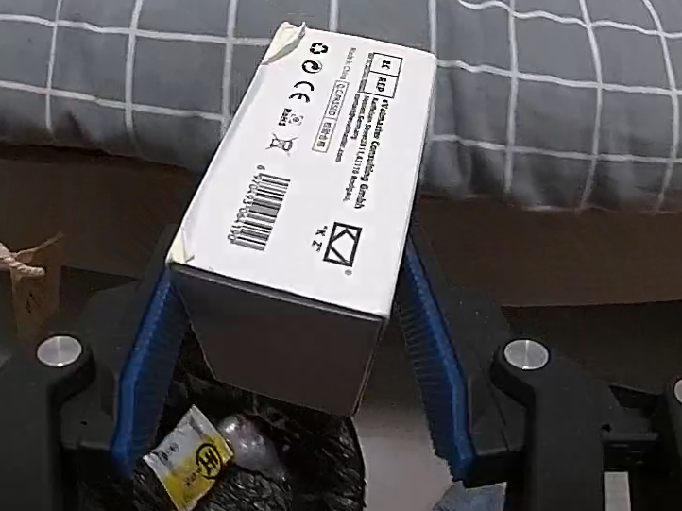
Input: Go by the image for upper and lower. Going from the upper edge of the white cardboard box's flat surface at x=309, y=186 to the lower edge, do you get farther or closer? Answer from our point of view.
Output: Closer
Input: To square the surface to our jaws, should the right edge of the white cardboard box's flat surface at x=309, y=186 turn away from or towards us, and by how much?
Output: Turn it 1 degree towards us
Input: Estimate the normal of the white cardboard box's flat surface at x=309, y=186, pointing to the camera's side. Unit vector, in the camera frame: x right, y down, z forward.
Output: (0.08, -0.47, -0.88)
